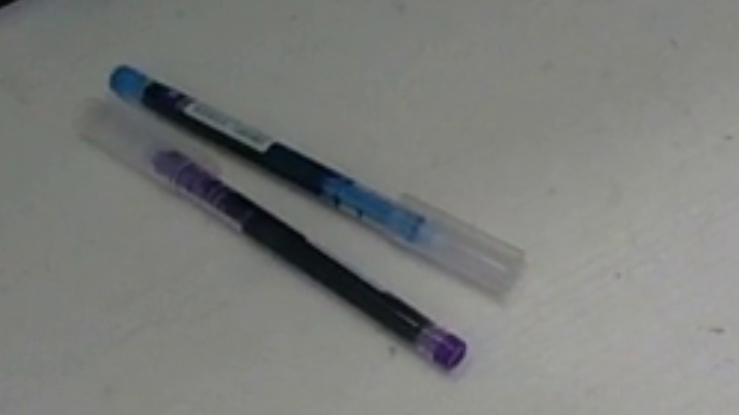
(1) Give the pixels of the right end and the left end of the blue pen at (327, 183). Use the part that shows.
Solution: (517, 278) and (112, 76)
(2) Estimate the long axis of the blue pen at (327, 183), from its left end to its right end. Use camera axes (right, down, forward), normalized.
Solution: [0.82, 0.41, -0.39]
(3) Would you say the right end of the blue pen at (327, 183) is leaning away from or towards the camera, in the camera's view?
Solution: towards
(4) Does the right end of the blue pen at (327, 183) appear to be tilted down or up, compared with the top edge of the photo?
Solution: down
